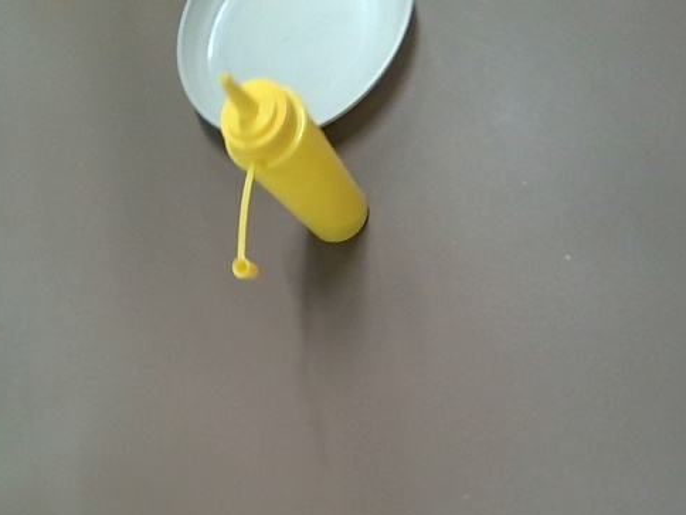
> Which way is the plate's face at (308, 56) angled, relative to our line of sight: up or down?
up
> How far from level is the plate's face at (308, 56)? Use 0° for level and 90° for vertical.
1 deg
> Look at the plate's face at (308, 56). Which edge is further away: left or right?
left
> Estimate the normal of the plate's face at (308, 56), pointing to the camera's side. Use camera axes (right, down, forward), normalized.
(-0.30, -0.28, -0.91)
